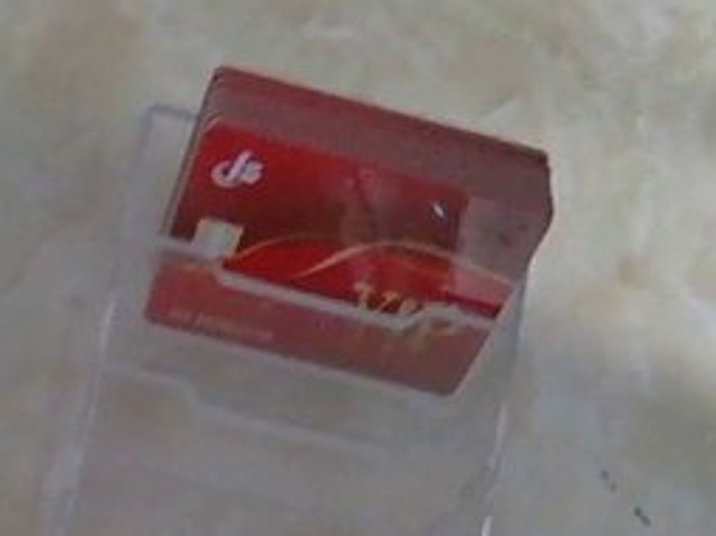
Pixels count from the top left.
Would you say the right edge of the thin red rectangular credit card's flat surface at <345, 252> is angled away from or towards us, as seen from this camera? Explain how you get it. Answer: Normal (right, down, forward): [0.14, 0.46, -0.87]
Result: Away
